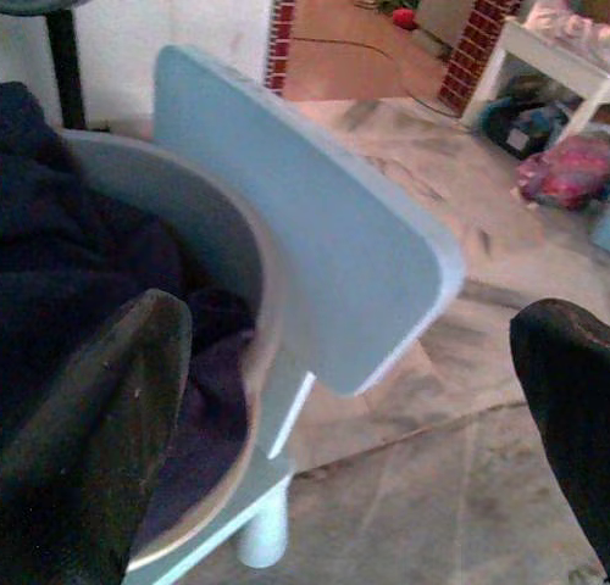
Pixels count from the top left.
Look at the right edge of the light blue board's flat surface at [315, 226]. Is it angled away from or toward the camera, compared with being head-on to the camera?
toward
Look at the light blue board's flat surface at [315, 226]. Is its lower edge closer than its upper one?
no
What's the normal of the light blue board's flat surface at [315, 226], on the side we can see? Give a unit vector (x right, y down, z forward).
x=-0.70, y=0.28, z=-0.66
